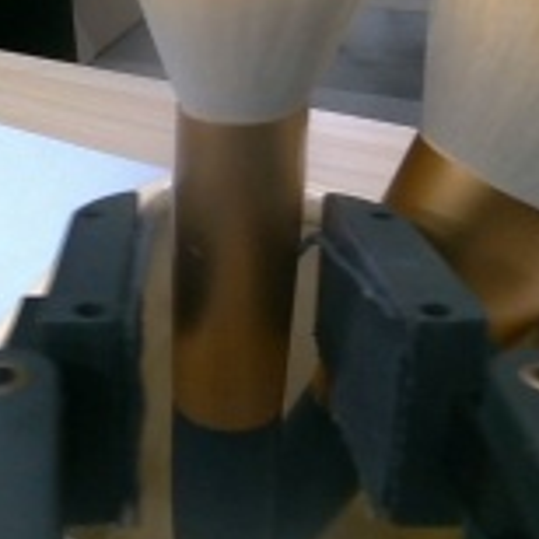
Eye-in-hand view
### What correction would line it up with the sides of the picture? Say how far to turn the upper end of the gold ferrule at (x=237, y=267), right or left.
turn it 4 degrees left

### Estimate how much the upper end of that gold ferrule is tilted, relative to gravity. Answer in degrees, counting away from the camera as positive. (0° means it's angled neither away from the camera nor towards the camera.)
26

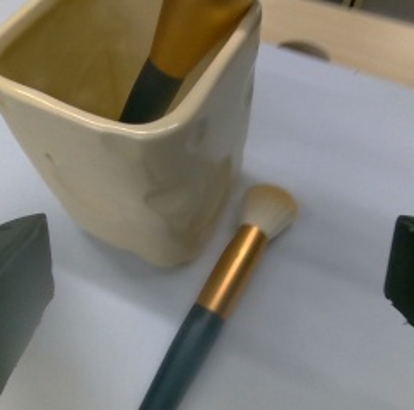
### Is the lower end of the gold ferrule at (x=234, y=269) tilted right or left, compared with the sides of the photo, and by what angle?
29 degrees left

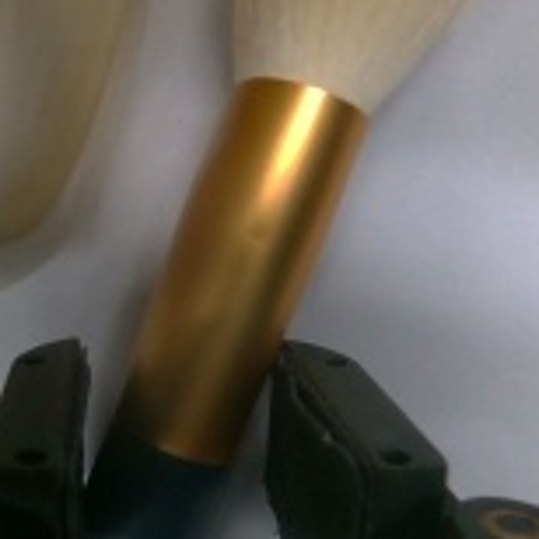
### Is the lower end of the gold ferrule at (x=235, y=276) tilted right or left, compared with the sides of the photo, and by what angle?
23 degrees left

